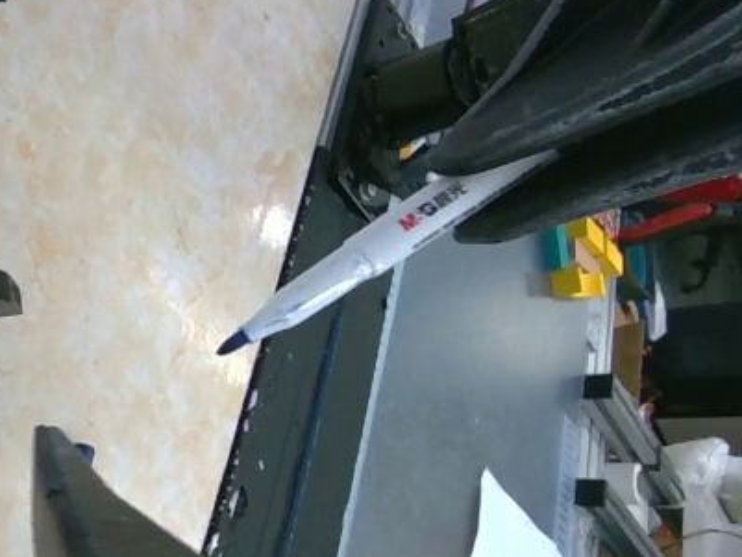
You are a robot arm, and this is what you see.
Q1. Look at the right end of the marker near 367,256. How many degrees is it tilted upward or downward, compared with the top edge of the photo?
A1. upward by 33°

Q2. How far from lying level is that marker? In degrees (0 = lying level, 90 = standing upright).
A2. 43°

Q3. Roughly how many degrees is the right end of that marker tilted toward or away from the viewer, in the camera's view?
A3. away from the viewer by 16°

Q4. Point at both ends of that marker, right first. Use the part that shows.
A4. 545,141 and 218,352

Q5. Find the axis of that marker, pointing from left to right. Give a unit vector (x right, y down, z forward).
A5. x=0.79, y=-0.55, z=0.26

